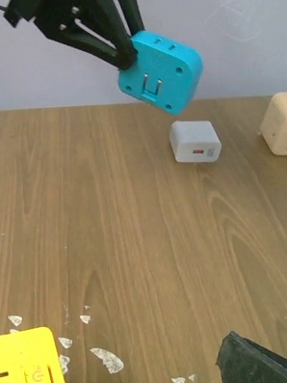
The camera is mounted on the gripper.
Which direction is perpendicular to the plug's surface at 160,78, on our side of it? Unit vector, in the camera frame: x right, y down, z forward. [-0.49, 0.59, -0.64]
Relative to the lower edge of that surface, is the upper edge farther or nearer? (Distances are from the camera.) nearer
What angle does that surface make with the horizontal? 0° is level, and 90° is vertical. 83 degrees
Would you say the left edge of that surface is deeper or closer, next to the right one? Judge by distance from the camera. deeper
